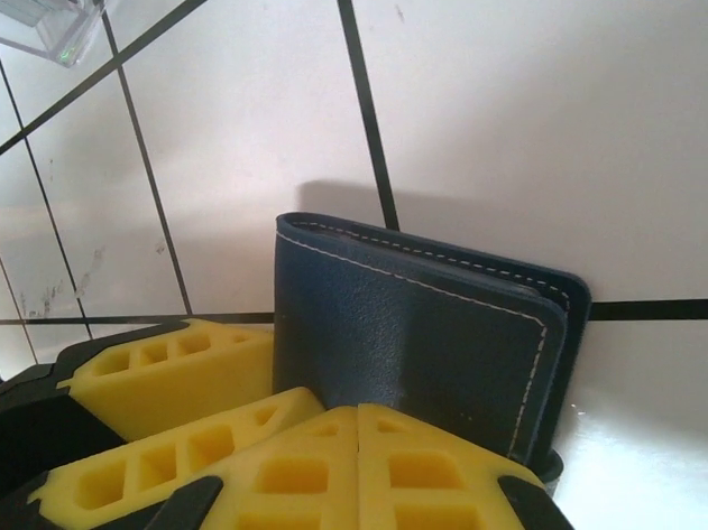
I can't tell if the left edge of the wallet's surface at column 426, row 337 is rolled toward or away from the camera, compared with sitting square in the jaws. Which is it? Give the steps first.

Normal (right, down, forward): x=-0.57, y=0.17, z=-0.80
Line between the fingertips: x=1.00, y=-0.02, z=0.00
Result: away

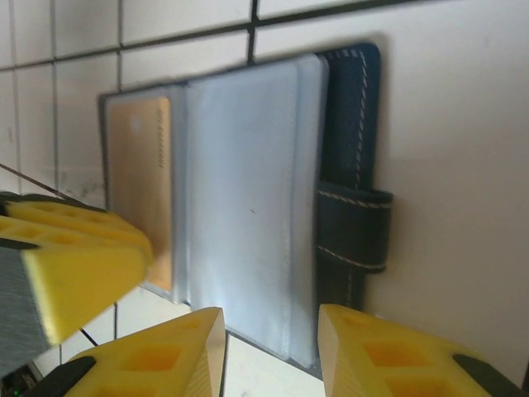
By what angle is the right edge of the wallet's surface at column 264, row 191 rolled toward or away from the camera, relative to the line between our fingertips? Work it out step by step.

Normal (right, down, forward): x=-0.64, y=0.07, z=-0.77
Line between the fingertips: x=1.00, y=-0.02, z=-0.01
Result: 39 degrees toward

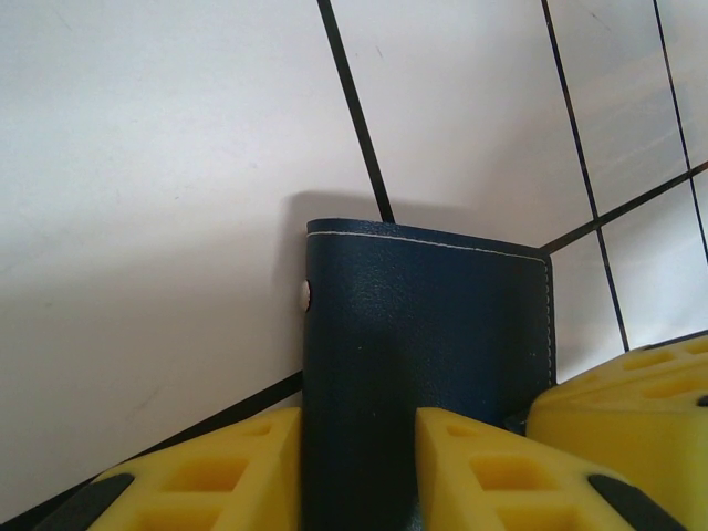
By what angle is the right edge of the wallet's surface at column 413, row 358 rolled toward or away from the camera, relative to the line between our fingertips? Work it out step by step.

Normal (right, down, forward): x=0.50, y=-0.07, z=-0.86
Line between the fingertips: x=1.00, y=0.00, z=0.00
Result: 30 degrees away

